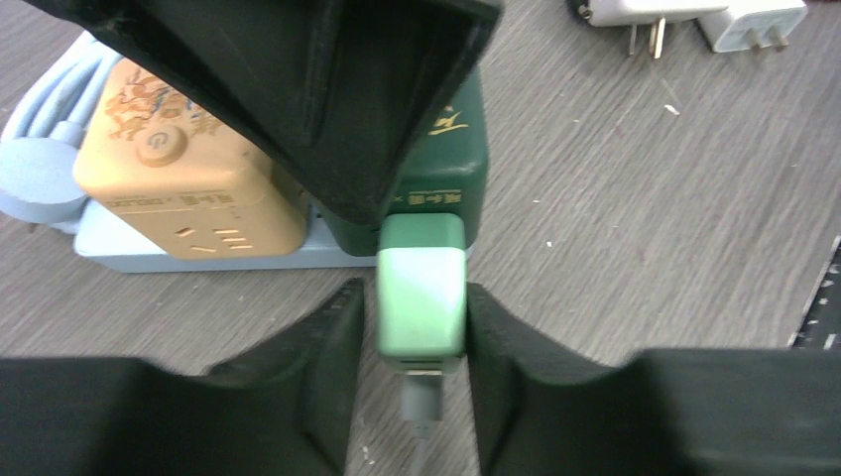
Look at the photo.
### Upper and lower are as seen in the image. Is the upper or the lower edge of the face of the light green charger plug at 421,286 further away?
The upper edge.

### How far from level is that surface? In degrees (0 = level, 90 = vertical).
8°.

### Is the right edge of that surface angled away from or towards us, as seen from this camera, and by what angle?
3° towards us.

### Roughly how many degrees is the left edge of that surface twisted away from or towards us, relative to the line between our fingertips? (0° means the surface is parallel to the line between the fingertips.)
4° away from us.

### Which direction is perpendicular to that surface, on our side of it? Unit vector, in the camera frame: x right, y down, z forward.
(-0.06, -0.30, -0.95)

